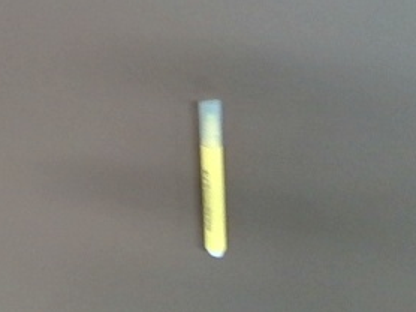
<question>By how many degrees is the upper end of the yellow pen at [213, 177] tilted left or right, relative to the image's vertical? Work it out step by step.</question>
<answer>Ends: upper [209, 99]; lower [216, 257]
Result: 3° left.</answer>
